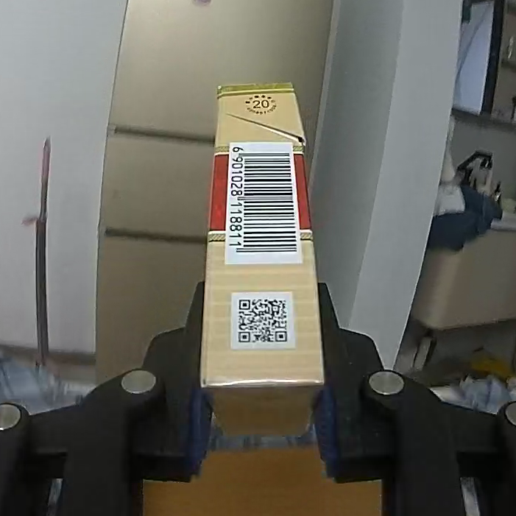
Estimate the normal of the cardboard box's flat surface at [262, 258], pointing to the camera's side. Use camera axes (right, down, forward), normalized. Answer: [-0.07, -0.54, -0.84]
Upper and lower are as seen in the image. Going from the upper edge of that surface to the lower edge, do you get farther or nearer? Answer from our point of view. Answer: nearer
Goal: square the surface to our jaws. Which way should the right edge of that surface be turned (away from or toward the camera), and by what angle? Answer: turn it away from the camera by 4°
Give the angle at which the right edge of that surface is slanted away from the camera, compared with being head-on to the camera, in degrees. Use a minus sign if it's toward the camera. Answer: -4
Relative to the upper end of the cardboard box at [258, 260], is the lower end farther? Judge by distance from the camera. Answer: nope
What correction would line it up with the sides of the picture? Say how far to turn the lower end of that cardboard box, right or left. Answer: 0°
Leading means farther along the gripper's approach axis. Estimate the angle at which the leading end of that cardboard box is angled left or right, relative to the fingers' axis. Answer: 0°
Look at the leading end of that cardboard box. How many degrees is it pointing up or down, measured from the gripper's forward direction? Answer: up by 32°
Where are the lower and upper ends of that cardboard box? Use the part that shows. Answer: [258, 434] and [259, 84]
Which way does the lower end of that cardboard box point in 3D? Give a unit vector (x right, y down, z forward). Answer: [0.00, 0.84, -0.54]
